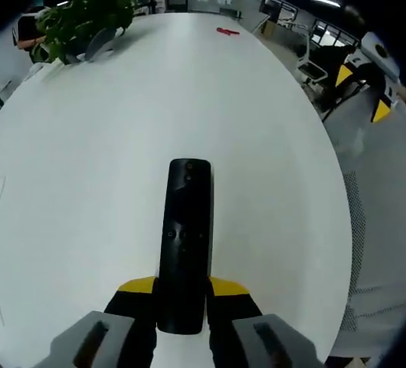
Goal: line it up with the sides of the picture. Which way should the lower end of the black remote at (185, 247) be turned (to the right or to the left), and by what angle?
turn it 4 deg to the right
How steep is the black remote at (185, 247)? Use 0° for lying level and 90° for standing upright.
4 deg
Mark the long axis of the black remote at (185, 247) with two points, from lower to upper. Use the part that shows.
(179, 334) and (190, 158)
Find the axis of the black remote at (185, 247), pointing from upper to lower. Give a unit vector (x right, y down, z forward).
(-0.01, 0.89, -0.45)
